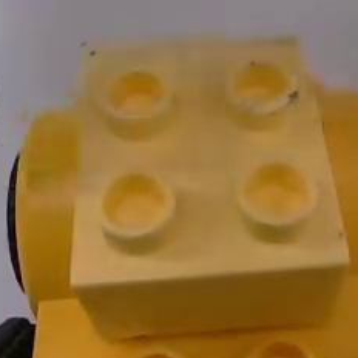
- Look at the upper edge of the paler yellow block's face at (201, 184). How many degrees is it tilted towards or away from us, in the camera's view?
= away by 24°
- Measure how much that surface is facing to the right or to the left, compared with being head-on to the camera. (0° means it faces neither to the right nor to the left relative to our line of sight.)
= left by 6°
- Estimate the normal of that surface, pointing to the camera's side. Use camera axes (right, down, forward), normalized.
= [-0.13, -0.42, -0.90]
